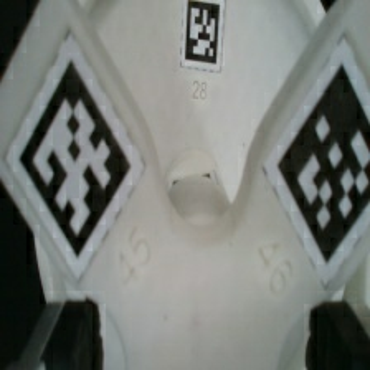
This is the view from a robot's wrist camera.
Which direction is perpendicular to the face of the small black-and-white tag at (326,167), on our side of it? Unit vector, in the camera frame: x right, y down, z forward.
(-0.03, 0.20, -0.98)
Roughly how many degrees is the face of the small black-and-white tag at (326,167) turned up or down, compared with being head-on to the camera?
down by 10 degrees
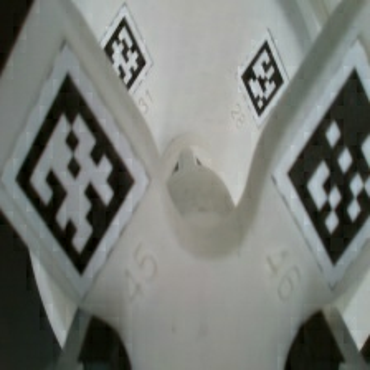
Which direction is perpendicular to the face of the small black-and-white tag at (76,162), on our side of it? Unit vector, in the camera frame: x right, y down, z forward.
(0.06, 0.34, -0.94)
